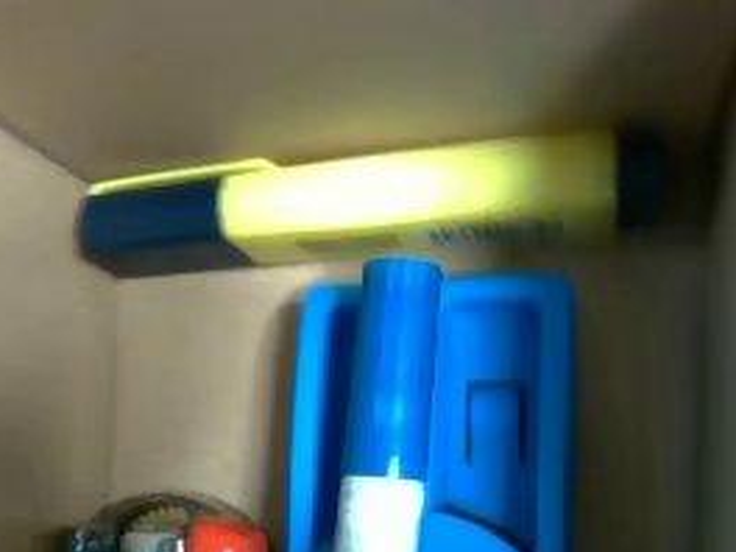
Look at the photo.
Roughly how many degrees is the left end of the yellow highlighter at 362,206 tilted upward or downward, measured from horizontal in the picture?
6° down.
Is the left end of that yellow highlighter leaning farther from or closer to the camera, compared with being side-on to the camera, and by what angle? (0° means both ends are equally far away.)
14° farther.
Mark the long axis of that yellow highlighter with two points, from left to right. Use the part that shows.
79,235 and 667,177
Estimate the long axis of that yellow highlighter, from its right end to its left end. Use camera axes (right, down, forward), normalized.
[-0.97, 0.06, 0.22]
